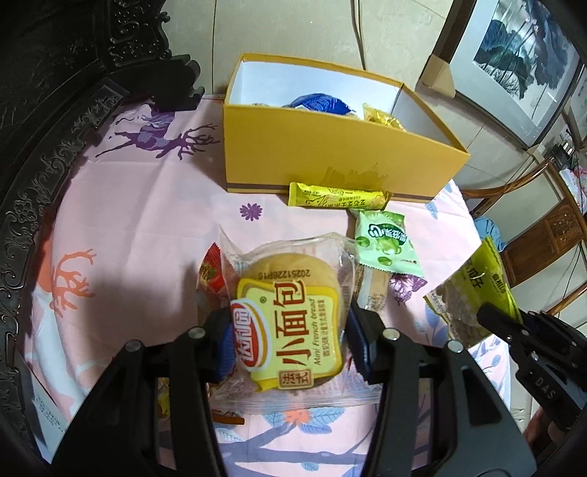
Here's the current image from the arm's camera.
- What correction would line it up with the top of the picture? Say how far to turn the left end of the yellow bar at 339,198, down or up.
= turn it 4 degrees down
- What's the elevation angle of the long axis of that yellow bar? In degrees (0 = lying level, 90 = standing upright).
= 1 degree
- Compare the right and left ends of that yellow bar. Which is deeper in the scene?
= the right end
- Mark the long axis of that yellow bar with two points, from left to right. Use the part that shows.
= 287,195 and 390,202
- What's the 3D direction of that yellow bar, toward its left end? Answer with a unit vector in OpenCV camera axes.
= x=-0.99, y=-0.01, z=-0.17
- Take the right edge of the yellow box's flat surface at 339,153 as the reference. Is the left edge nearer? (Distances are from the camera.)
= yes
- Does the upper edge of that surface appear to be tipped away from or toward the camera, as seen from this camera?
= toward the camera
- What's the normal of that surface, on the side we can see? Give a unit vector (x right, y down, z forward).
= x=0.09, y=0.87, z=-0.49
